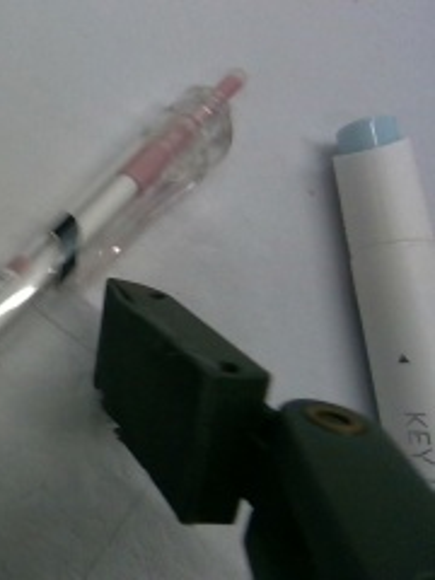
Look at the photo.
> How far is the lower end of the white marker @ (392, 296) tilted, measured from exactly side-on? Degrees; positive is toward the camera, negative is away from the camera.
10
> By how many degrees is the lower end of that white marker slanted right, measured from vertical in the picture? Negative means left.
7
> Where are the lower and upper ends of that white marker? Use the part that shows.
(415, 484) and (372, 117)
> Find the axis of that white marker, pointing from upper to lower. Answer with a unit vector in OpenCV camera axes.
(0.04, 0.98, -0.19)
